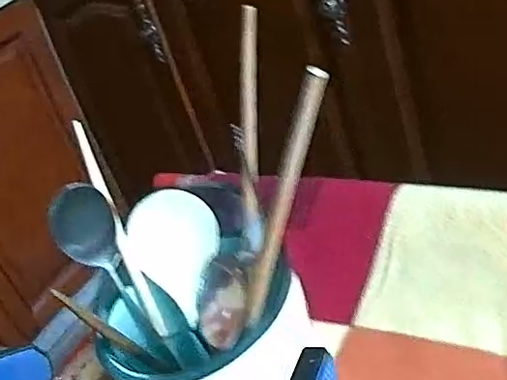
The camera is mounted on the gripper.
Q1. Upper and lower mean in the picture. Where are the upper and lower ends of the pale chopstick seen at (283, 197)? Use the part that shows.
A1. (321, 68) and (250, 326)

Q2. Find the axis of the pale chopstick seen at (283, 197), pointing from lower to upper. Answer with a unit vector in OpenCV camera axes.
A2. x=0.20, y=-0.83, z=-0.52

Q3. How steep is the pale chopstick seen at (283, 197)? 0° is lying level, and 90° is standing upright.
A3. 57 degrees

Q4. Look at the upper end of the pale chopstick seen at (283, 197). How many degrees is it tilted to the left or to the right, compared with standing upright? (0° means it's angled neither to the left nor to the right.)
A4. 32 degrees right

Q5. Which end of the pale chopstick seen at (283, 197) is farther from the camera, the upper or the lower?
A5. Lower

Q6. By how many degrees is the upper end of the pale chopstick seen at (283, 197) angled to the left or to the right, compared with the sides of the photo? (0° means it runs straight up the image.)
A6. 15 degrees right

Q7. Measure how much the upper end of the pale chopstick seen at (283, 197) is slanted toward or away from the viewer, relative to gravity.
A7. 7 degrees toward

